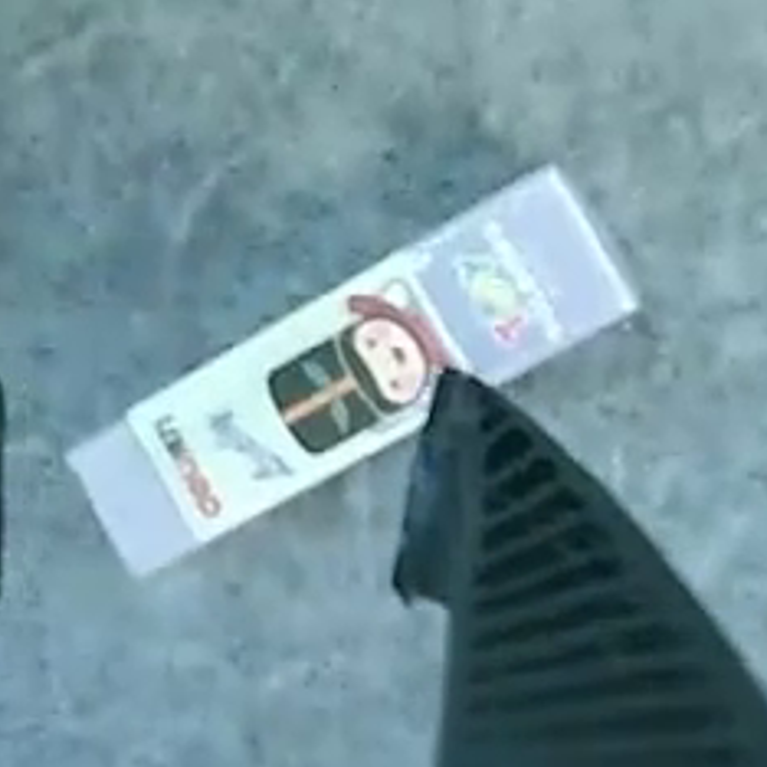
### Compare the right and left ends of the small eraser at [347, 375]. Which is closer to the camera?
right

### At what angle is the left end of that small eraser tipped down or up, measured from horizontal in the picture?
32° down

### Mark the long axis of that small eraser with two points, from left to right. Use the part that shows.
[104, 525] and [596, 222]

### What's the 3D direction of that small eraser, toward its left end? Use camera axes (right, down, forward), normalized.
(-0.84, 0.52, 0.15)

